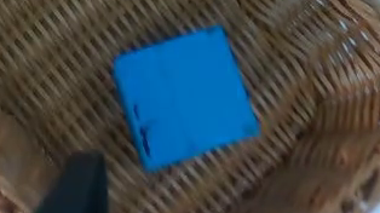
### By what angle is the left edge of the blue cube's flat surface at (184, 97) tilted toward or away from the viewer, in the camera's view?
5° toward the viewer.

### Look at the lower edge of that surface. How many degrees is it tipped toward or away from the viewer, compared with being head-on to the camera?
6° toward the viewer.

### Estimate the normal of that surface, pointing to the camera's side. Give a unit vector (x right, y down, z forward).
[0.09, -0.09, -0.99]

